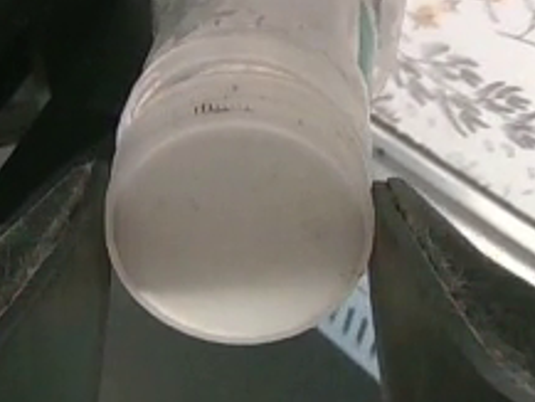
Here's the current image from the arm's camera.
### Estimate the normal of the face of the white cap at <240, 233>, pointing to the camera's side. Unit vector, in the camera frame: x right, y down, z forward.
x=0.02, y=0.57, z=-0.82

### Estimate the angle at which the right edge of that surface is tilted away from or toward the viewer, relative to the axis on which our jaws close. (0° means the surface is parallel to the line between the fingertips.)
away by 1°

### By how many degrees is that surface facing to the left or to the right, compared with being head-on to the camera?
0°

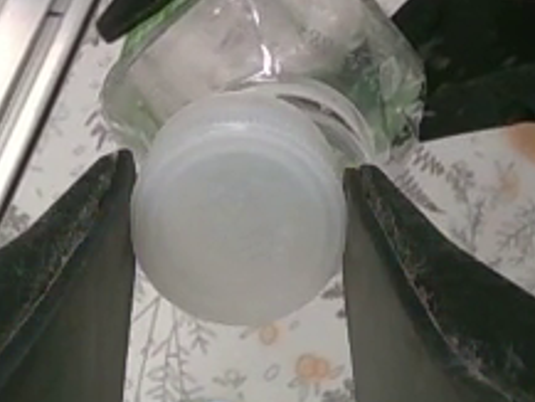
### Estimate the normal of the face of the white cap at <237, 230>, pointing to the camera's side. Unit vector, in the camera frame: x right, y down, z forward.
x=0.00, y=0.45, z=-0.89

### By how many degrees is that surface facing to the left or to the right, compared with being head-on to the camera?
left by 1°

